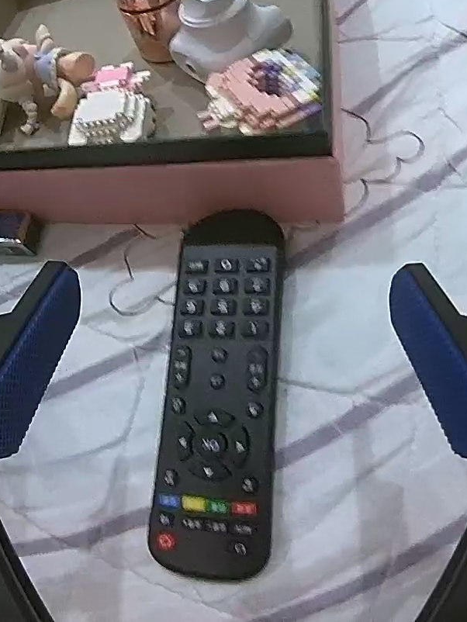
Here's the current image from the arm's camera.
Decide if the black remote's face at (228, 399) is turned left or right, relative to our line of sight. left
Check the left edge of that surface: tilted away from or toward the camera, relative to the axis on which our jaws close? away
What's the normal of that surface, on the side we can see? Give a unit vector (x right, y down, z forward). x=-0.26, y=-0.30, z=-0.92
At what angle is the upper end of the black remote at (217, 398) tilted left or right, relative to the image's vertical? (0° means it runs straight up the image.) right by 5°
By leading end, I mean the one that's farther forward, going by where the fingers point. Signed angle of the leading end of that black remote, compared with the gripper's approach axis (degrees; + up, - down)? 39
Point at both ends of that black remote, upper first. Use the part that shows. (233, 209) and (202, 581)
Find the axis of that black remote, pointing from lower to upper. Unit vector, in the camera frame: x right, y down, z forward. x=0.07, y=-0.96, z=0.29
